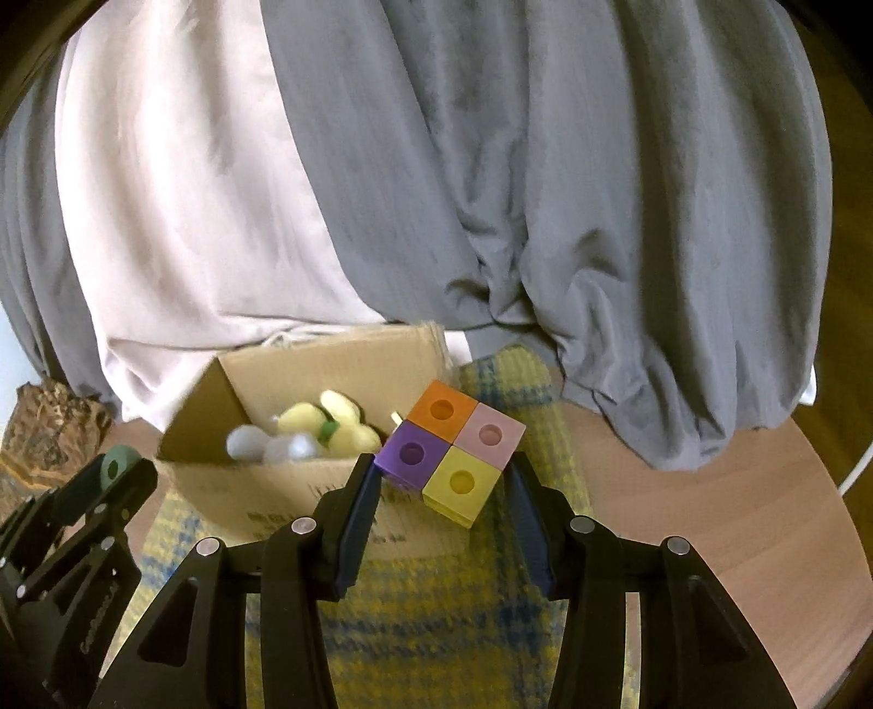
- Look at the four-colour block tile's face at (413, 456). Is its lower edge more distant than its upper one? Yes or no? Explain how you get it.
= Normal (right, down, forward): x=-0.02, y=-0.61, z=-0.79
Result: No
